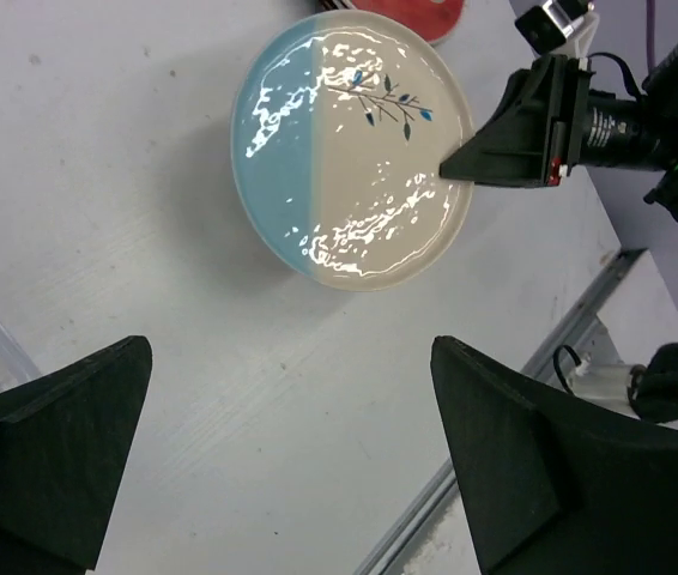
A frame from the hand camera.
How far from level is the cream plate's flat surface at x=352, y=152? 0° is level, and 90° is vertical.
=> 11 degrees
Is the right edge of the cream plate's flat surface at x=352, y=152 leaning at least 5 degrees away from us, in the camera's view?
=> yes
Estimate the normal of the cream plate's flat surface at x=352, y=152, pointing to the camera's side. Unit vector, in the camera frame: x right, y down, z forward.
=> x=0.43, y=0.05, z=-0.90
